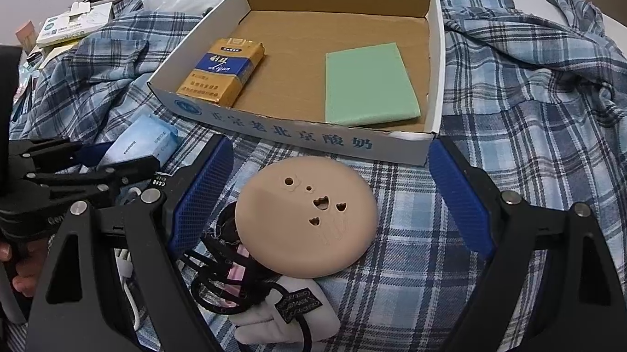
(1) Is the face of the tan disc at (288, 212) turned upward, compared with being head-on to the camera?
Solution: Yes
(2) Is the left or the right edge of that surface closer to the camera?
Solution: Right
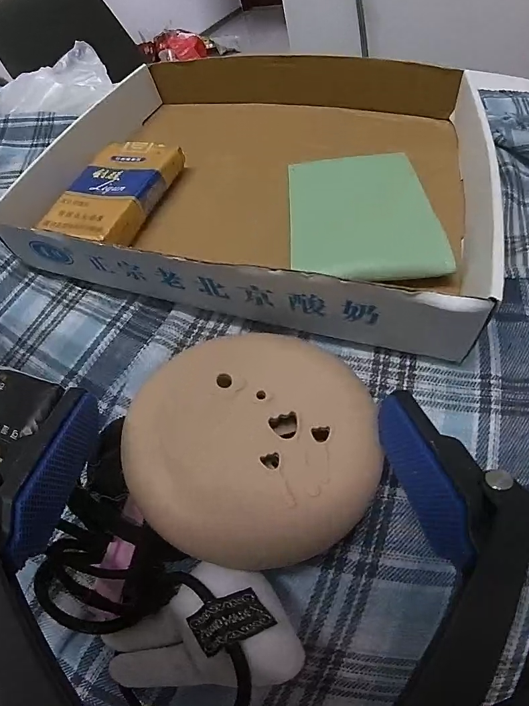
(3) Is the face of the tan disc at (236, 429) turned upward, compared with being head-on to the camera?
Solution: Yes
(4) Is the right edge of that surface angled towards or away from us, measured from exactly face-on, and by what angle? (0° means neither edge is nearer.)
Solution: 0 deg
